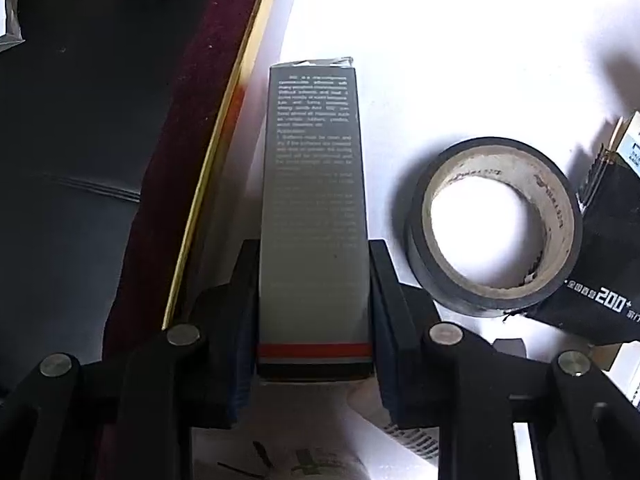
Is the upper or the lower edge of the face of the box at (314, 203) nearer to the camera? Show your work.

Normal (right, down, forward): x=0.04, y=-0.29, z=-0.95
Result: The lower edge.

